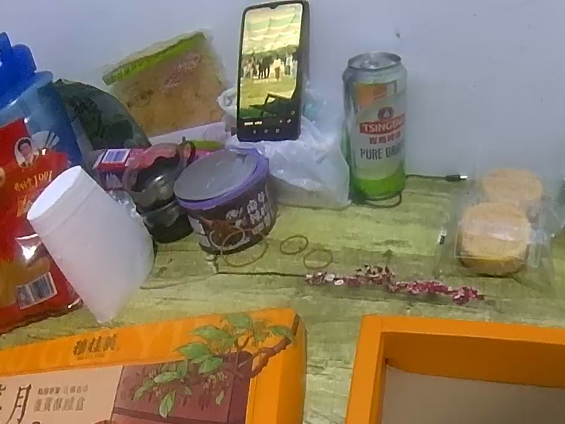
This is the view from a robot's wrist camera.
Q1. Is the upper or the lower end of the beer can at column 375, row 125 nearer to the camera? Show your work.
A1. Ends: upper column 370, row 52; lower column 381, row 199
Axis, lower to upper (right, down, forward): [-0.24, -0.80, -0.55]
Result: the upper end

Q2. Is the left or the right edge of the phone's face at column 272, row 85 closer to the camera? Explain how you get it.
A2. Normal (right, down, forward): [-0.36, 0.27, -0.89]
Result: the right edge

